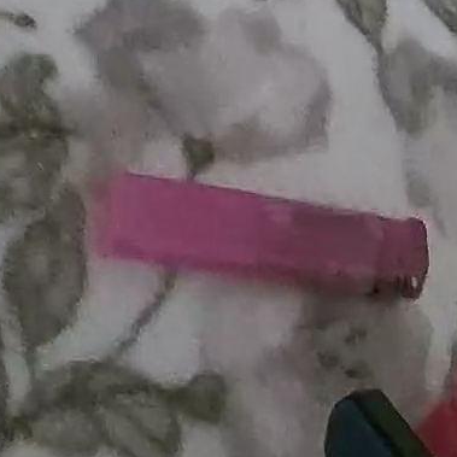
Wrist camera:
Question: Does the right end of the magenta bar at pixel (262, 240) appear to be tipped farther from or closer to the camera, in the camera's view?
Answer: Farther

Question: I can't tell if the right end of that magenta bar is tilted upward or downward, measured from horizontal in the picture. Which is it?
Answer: Down

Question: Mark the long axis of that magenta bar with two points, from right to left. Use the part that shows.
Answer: (428, 267) and (96, 212)

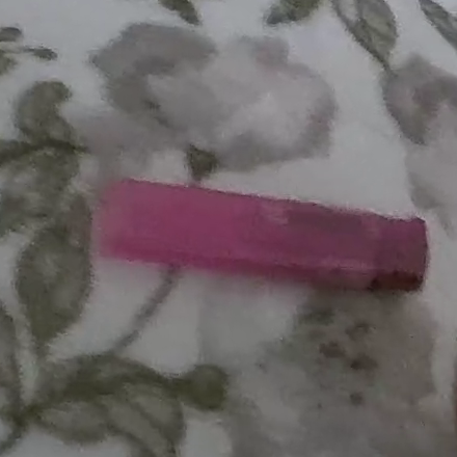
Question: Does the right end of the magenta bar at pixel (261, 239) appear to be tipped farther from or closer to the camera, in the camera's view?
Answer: Farther

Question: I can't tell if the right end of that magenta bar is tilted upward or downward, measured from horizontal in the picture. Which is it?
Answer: Down

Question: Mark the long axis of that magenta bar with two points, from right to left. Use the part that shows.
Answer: (426, 266) and (96, 215)

